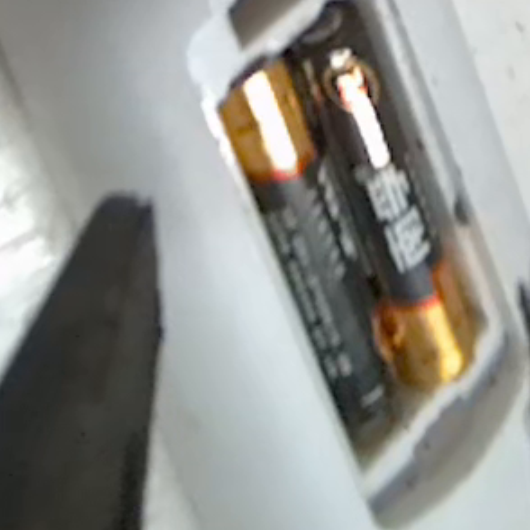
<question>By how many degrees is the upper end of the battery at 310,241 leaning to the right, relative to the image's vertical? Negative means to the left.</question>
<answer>-18</answer>
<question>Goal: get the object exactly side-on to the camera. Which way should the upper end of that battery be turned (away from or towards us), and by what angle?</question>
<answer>turn it 34 deg away from us</answer>
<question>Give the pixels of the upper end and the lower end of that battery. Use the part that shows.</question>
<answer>253,68 and 373,434</answer>
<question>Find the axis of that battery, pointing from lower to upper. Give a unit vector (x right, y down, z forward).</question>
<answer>(-0.32, -0.77, -0.55)</answer>
